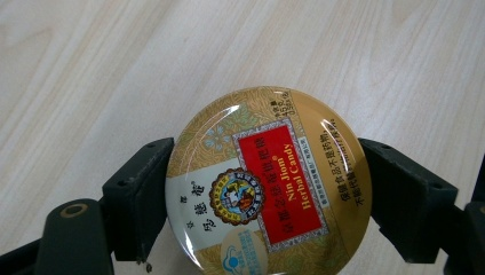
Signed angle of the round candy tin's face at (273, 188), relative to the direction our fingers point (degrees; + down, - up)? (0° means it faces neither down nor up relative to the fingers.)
-23
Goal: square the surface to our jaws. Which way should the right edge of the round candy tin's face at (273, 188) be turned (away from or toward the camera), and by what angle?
Turn it 1° toward the camera.
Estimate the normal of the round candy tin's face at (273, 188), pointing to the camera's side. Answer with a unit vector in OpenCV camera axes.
[0.02, -0.10, -0.99]
